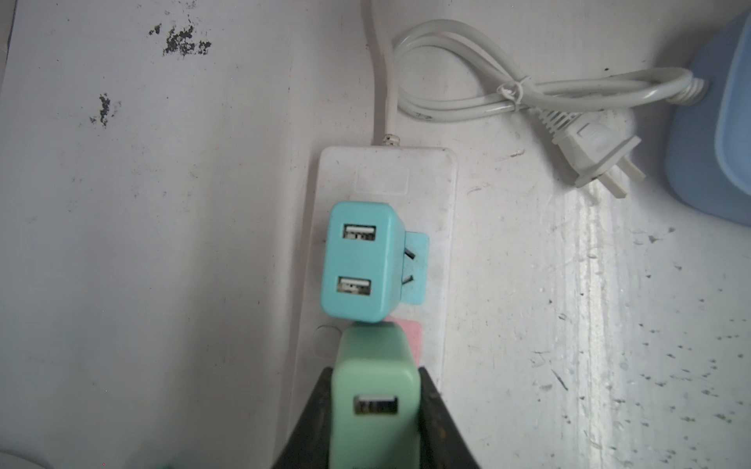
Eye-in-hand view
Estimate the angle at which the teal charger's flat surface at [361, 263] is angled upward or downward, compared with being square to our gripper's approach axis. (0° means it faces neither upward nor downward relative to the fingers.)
34 degrees up
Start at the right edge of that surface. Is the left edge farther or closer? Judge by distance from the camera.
Farther
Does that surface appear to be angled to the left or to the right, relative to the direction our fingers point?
Left
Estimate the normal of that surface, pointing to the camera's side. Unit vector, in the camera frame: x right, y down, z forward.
[-0.15, -0.10, -0.98]
